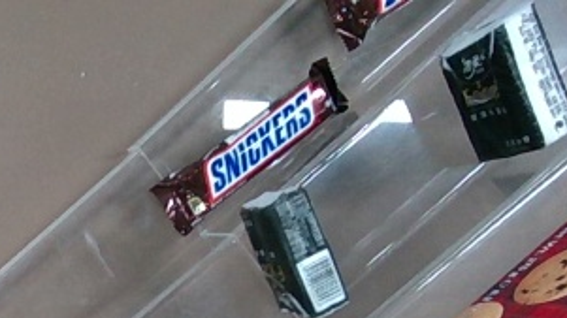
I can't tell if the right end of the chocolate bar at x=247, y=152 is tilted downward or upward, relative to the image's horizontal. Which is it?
up
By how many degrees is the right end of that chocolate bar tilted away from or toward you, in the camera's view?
11° away
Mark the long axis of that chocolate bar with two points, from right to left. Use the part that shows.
x=340, y=82 and x=165, y=214
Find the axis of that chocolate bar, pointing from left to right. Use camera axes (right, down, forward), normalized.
[0.80, -0.56, 0.22]
